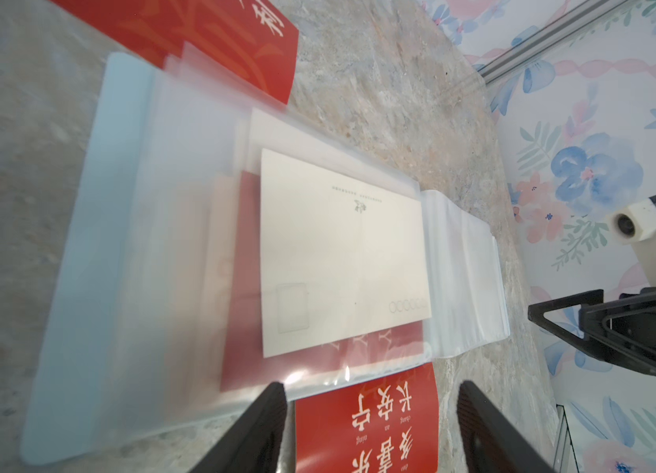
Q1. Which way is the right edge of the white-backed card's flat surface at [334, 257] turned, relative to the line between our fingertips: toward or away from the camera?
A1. away from the camera

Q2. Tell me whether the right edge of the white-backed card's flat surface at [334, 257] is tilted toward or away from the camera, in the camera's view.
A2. away from the camera

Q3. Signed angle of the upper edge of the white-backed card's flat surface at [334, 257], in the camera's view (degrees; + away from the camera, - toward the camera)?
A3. 13

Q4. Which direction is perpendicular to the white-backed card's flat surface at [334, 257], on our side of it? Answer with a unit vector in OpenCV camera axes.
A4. (0.59, -0.23, -0.78)

